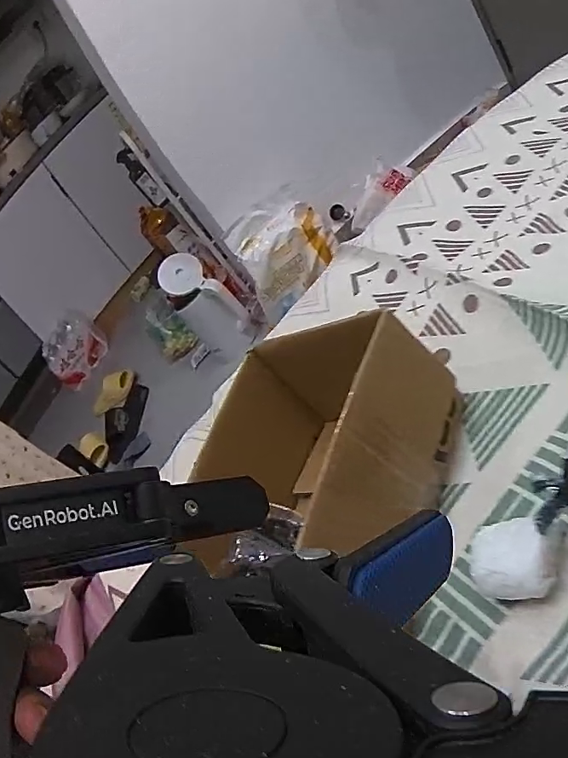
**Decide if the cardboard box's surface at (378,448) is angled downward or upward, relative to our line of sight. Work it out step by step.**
Normal (right, down, forward): (0.58, -0.19, -0.79)
Result: up

